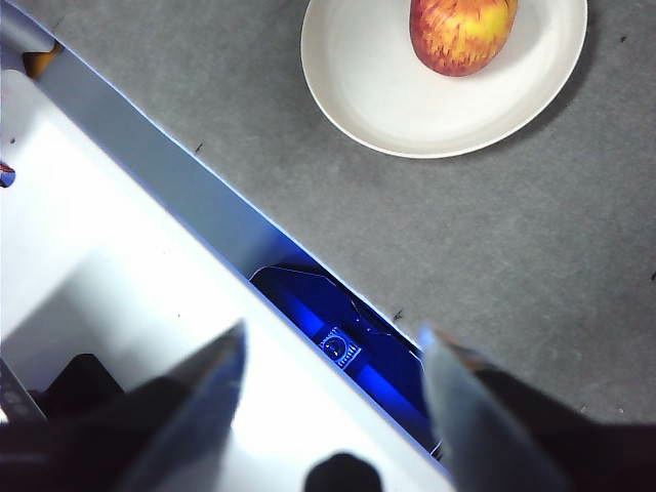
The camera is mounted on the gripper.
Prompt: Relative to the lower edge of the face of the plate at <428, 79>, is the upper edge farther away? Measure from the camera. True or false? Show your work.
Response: Normal (right, down, forward): (-0.27, -0.19, -0.94)
Result: True

